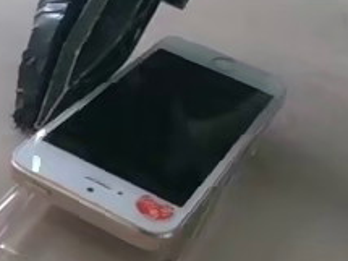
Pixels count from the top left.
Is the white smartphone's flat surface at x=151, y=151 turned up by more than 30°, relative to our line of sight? Yep.
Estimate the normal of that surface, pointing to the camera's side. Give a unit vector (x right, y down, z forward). [0.24, -0.81, -0.53]
